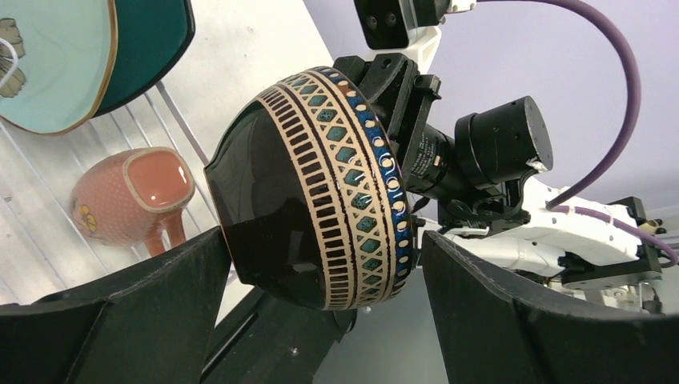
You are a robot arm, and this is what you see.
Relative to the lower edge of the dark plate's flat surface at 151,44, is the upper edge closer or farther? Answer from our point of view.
Closer

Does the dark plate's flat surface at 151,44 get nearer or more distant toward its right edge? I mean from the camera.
Nearer

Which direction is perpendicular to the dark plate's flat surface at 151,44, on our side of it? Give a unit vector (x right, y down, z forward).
x=-0.20, y=0.46, z=-0.86

